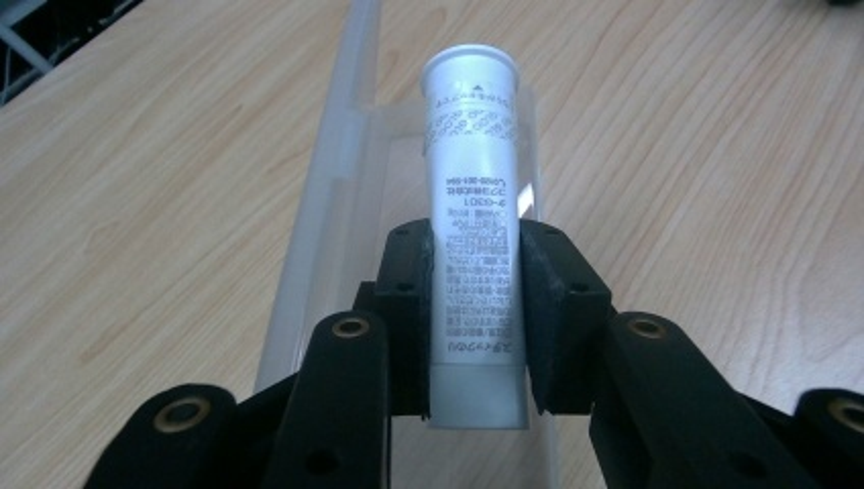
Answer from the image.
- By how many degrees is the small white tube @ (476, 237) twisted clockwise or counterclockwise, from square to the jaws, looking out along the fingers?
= 0 deg
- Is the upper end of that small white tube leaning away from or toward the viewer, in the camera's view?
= Away
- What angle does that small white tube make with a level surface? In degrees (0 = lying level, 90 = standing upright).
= 13 deg
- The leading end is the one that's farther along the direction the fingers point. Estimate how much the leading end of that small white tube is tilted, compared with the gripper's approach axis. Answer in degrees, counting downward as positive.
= -56
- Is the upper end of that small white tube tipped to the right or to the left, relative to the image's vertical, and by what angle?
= 1 deg left
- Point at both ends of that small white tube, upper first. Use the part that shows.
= (471, 45) and (479, 427)
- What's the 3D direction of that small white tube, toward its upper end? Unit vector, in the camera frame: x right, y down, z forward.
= [0.01, -0.96, 0.27]
